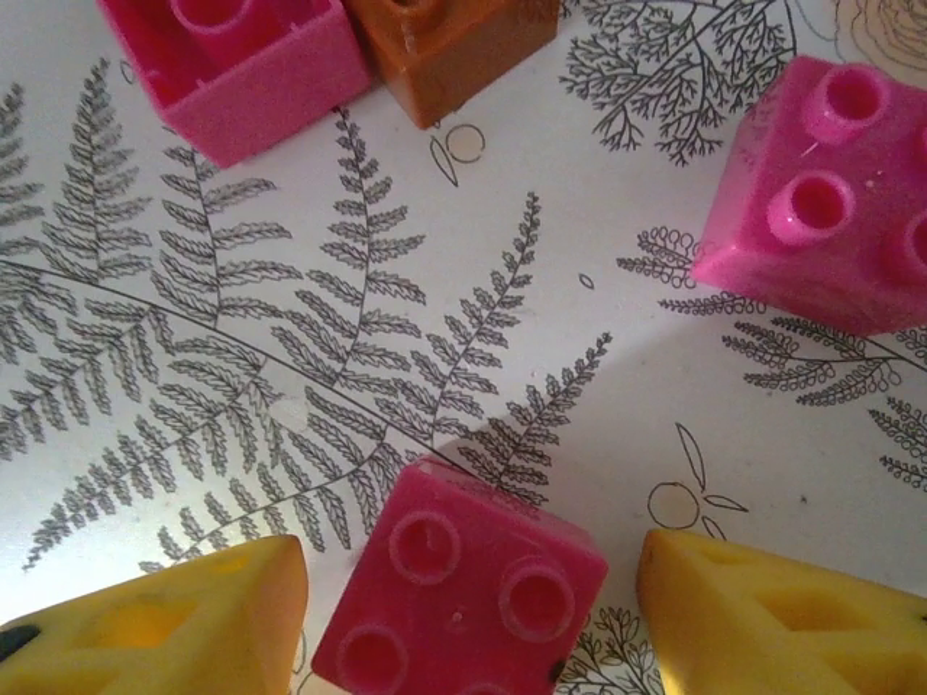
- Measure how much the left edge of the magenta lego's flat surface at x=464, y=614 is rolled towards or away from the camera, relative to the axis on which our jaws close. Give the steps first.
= Normal (right, down, forward): x=-0.02, y=-0.04, z=-1.00
Line between the fingertips: x=1.00, y=-0.02, z=-0.01
Result: Away by 1°.
